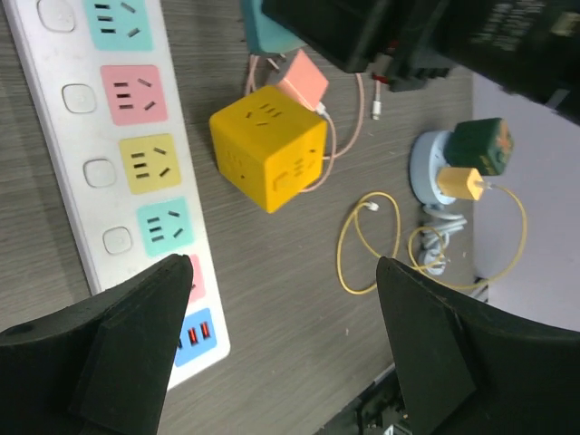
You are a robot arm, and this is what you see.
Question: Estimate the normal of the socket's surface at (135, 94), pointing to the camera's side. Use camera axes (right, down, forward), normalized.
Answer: [0.65, 0.11, -0.75]

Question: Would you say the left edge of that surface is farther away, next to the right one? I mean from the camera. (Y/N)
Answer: N

